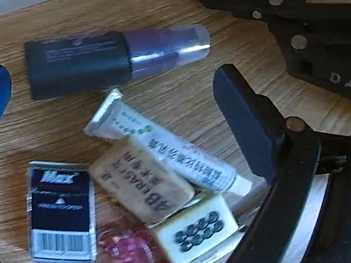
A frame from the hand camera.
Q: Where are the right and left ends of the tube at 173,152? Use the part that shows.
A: 247,193 and 101,103
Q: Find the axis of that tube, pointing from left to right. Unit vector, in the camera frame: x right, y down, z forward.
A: [0.82, 0.55, 0.17]
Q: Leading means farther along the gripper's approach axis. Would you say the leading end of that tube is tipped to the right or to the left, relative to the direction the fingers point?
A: Left
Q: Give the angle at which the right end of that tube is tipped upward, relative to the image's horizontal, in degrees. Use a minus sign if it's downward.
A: -32
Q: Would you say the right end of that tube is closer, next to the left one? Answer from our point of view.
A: No
